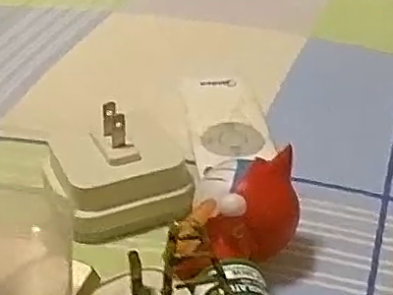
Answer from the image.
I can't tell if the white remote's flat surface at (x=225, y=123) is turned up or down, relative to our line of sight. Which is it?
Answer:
up
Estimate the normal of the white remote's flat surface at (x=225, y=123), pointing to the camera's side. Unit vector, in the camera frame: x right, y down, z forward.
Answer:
[-0.02, -0.83, -0.56]
